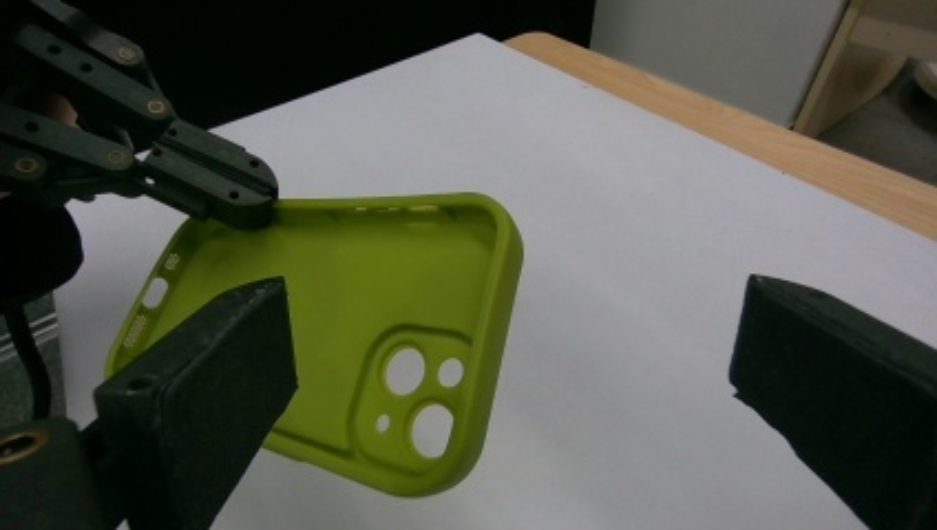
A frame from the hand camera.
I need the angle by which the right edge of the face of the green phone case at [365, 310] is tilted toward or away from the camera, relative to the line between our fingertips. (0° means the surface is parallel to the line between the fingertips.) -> Toward by 27°
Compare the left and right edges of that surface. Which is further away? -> Left
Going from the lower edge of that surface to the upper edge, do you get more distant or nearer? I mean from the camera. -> More distant
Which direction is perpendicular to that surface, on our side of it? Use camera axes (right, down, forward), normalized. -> (-0.44, -0.38, -0.81)
